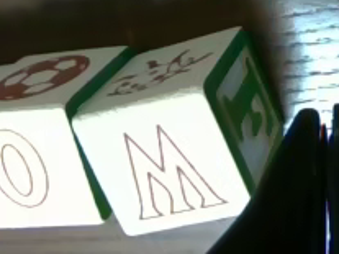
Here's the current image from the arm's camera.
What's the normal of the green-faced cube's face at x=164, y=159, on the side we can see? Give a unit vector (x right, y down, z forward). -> (-0.36, 0.48, -0.80)
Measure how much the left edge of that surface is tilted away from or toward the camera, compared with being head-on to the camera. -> away from the camera by 25 degrees
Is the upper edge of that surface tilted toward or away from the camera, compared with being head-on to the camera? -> toward the camera
